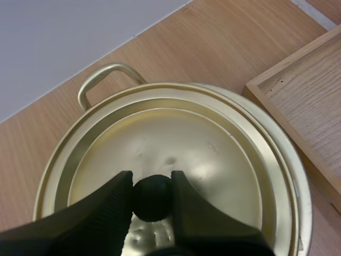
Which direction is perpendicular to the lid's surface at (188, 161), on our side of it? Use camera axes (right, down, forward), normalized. (-0.13, -0.35, -0.93)
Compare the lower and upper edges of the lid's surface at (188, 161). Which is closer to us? the lower edge
